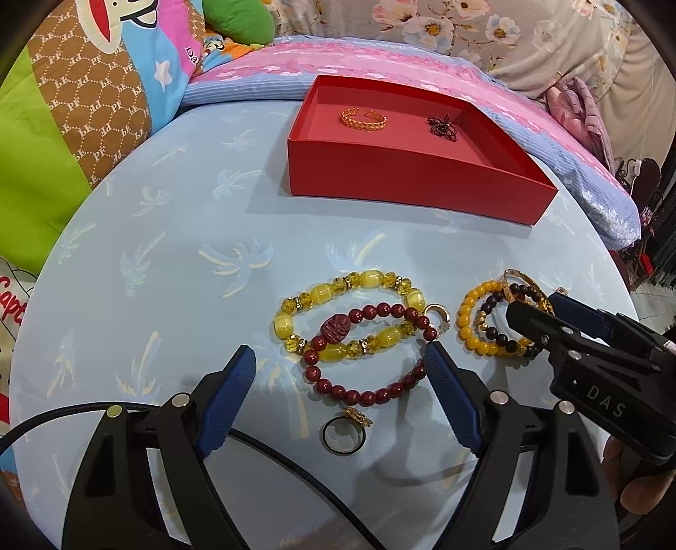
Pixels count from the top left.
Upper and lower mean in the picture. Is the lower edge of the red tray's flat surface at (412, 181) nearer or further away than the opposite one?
Further away.
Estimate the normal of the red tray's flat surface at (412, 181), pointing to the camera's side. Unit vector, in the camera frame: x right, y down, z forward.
(-0.02, 0.84, -0.54)
